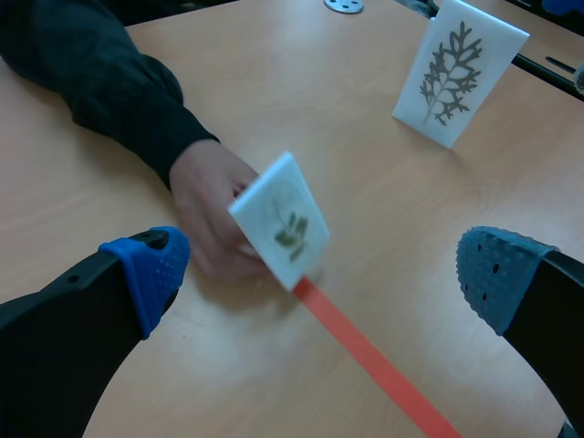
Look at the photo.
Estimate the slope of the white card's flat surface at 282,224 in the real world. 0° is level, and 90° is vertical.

62 deg.

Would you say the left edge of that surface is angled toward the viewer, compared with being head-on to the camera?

Yes.

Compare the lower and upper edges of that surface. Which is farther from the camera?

The lower edge.

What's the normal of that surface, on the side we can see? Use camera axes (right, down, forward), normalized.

(0.76, 0.20, -0.62)

